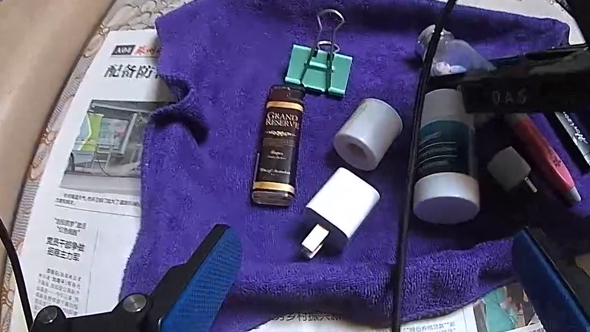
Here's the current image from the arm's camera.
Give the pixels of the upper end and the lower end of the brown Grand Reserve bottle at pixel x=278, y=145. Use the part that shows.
x=286, y=85 and x=272, y=205
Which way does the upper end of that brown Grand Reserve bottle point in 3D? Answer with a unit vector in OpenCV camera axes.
[0.07, -0.86, 0.50]
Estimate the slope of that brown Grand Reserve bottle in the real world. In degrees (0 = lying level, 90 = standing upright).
1°
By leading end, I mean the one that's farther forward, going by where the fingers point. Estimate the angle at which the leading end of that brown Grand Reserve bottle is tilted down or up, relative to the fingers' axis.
up by 39°
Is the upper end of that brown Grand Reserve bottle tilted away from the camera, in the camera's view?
yes
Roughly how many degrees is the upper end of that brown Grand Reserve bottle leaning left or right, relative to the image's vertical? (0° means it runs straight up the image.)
right by 7°
